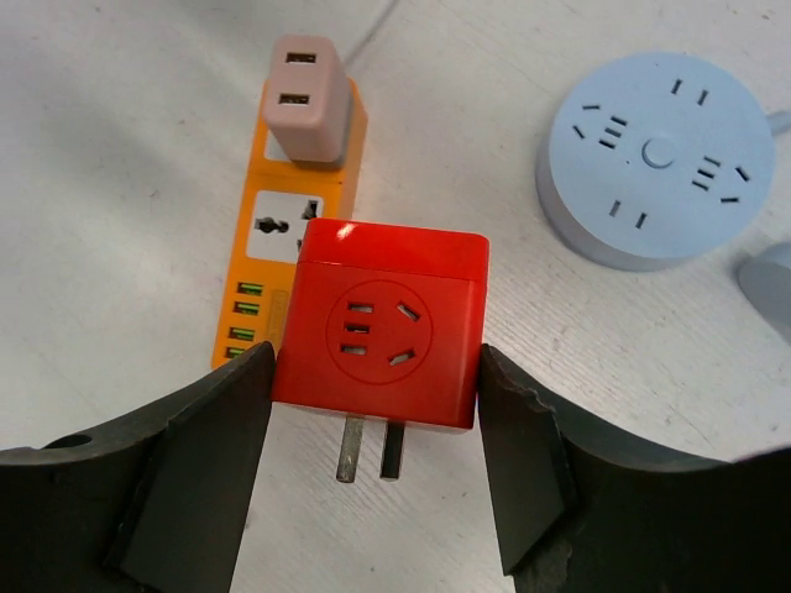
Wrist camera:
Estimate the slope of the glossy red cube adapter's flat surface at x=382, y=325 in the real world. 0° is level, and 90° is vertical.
8°
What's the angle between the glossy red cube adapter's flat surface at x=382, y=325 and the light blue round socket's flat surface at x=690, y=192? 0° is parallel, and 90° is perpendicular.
8°
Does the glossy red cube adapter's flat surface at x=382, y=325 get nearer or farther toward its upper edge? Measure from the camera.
farther
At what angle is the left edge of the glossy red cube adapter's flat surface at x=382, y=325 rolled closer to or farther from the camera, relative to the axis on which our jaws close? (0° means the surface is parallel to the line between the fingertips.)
farther from the camera by 4°
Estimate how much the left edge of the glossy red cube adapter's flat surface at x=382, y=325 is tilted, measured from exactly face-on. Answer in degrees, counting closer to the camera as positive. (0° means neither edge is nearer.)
-6
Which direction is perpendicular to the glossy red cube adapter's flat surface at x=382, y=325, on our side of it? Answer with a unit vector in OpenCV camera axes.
[-0.07, -0.27, -0.96]
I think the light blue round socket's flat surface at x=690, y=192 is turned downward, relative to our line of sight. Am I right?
no
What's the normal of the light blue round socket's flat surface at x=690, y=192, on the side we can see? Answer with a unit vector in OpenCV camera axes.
[-0.10, -0.13, -0.99]
